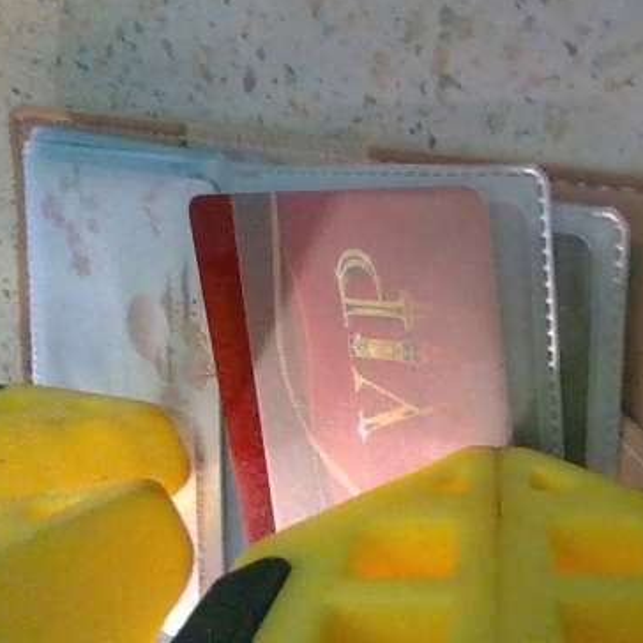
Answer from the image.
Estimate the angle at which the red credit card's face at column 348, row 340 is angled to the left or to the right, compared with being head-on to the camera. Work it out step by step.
Normal (right, down, forward): x=-0.63, y=0.29, z=-0.72
Result: To the left by 39°.
